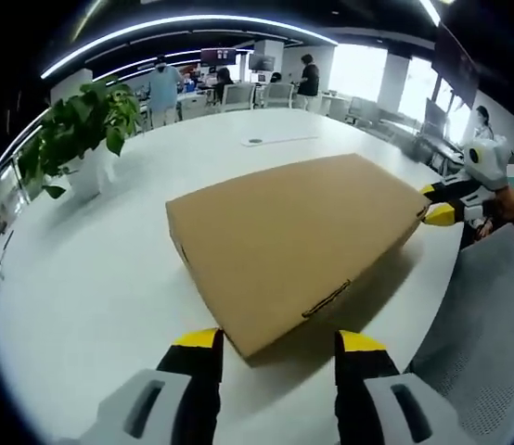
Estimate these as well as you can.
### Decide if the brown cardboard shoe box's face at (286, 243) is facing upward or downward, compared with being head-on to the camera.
upward

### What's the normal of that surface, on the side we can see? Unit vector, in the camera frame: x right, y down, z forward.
[0.01, -0.73, -0.69]

